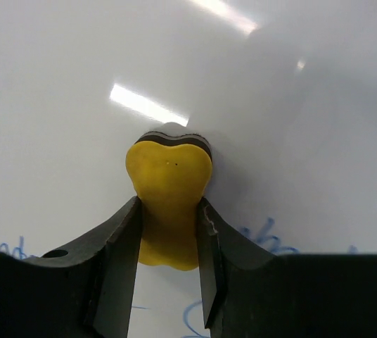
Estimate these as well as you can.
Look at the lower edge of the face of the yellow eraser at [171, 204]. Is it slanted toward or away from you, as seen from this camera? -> away
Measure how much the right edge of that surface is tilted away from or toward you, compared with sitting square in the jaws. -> toward by 4°
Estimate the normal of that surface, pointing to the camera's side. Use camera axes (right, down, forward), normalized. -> [-0.05, 0.44, -0.90]
